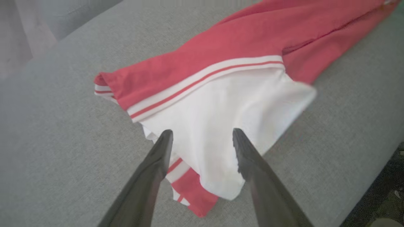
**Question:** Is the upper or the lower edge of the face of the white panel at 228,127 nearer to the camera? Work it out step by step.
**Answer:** Normal (right, down, forward): x=-0.09, y=-0.23, z=-0.97
Result: Lower

